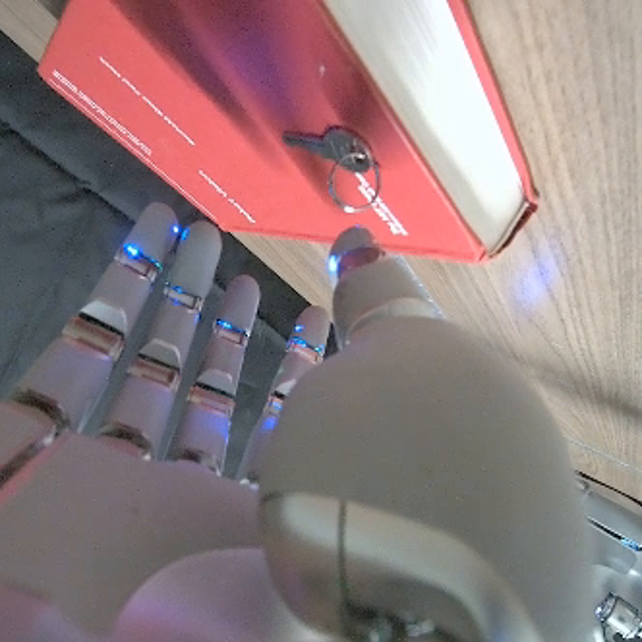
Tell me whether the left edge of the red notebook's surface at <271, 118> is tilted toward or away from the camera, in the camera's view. Away
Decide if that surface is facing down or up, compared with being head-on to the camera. Down
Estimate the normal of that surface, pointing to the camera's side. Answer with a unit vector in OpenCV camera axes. (-0.48, 0.86, -0.18)
